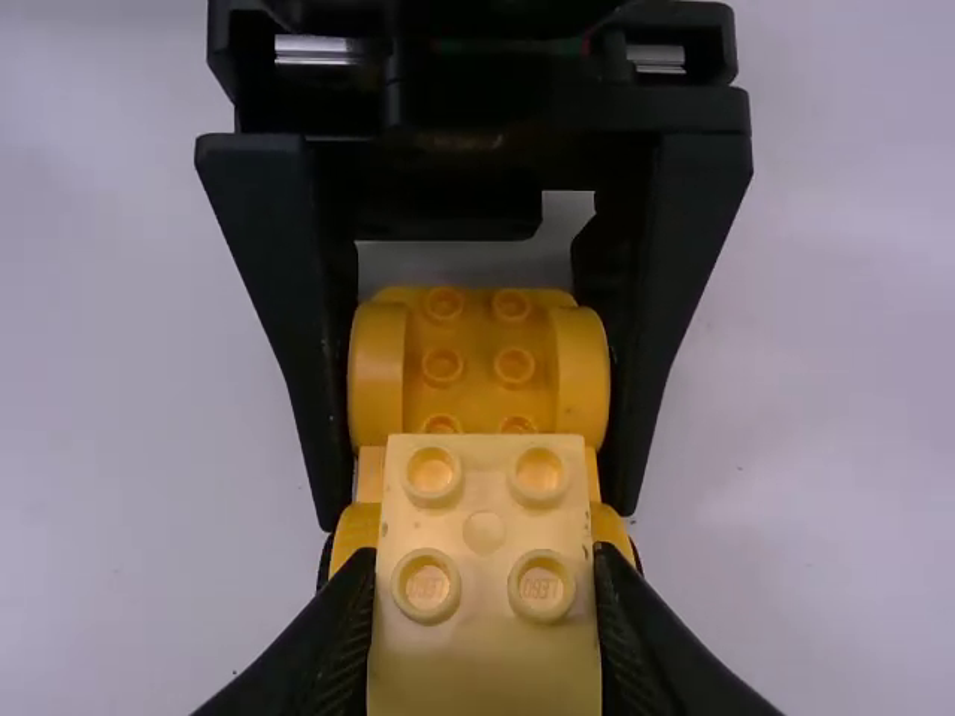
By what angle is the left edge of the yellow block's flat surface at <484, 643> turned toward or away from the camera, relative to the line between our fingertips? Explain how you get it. Normal (right, down, forward): (-0.02, -0.46, -0.89)
Line between the fingertips: (1.00, -0.01, -0.01)
Result: 0°.
